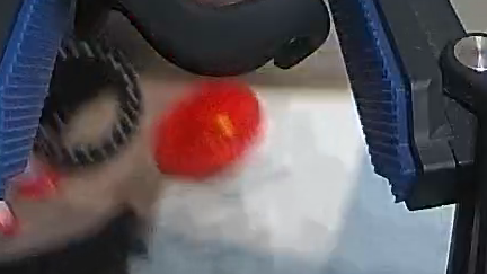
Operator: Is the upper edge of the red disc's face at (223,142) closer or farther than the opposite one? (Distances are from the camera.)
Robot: farther
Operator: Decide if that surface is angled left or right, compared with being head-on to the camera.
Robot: left
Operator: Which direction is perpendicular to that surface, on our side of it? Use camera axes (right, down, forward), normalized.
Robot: x=-0.38, y=-0.48, z=-0.79
